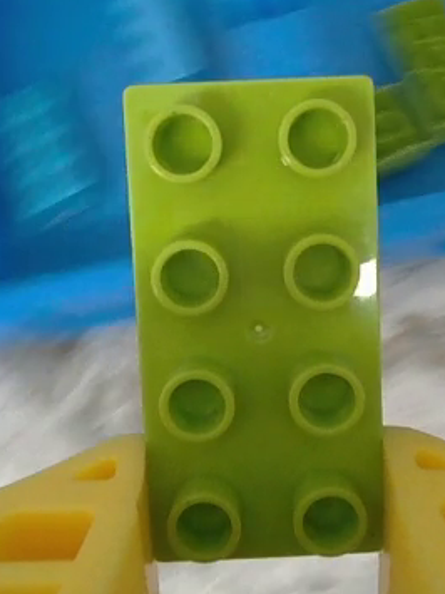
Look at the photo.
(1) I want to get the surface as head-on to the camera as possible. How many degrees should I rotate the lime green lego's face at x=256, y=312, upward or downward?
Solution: turn it 11 degrees up
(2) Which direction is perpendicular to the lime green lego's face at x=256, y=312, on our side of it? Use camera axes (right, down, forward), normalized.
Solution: (-0.03, 0.17, -0.99)
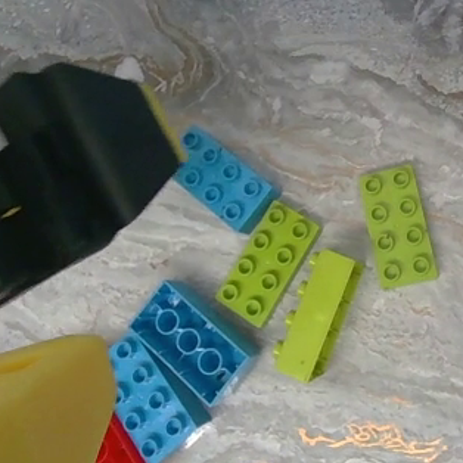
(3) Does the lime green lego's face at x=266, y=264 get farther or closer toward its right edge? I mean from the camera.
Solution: closer
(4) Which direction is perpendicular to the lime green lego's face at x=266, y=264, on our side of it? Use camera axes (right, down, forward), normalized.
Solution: (-0.37, -0.12, -0.92)
